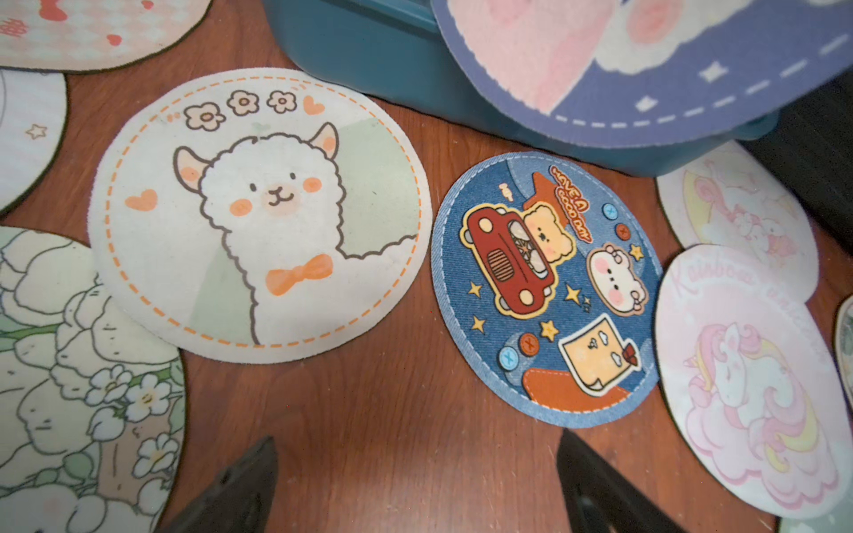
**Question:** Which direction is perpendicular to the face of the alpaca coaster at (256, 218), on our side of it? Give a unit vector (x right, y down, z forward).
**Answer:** (0.25, -0.32, -0.91)

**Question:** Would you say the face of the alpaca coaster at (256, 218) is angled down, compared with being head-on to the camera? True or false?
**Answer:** False.

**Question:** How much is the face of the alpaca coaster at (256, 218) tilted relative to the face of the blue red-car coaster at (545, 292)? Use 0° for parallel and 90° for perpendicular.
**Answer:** 1°.

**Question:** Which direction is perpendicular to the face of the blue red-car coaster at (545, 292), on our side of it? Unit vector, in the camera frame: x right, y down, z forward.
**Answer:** (0.26, -0.32, -0.91)

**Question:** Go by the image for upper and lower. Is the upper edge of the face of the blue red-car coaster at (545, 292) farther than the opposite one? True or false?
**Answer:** True.

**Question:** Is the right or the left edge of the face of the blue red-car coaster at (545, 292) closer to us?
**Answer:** The left edge.

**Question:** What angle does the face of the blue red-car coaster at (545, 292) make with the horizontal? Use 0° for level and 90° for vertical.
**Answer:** 0°.

